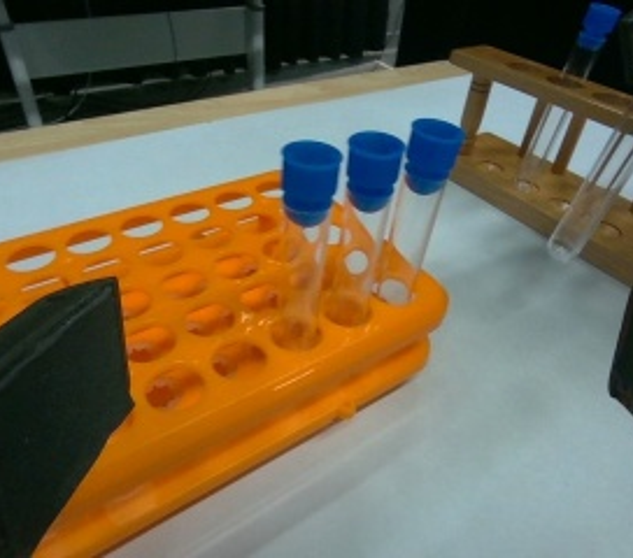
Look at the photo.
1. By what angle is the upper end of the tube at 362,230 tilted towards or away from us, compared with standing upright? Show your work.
Ends: upper 379,132; lower 347,325
Axis, lower to upper (right, down, forward): (0.06, -0.68, -0.73)
Up: (0.06, -0.76, -0.64)
Result: towards us by 7 degrees
